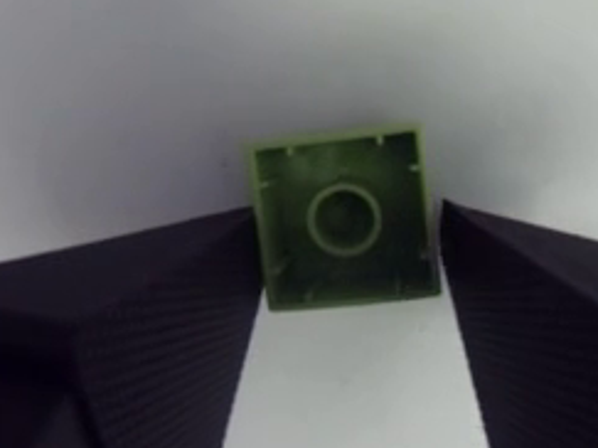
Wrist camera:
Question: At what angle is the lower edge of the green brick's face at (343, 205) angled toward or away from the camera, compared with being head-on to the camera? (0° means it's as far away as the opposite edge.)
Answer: 8 degrees away

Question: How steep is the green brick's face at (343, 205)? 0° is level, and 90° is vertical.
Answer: 3 degrees

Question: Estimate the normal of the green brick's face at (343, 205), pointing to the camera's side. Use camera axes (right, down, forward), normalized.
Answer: [-0.11, 0.17, -0.98]

